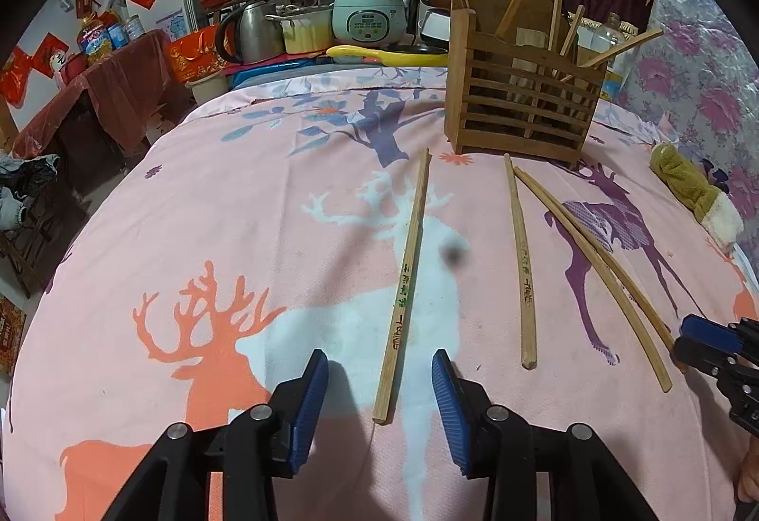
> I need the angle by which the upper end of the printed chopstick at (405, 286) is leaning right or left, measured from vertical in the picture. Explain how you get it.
Ends: upper (428, 148); lower (378, 423)
Result: right by 10°
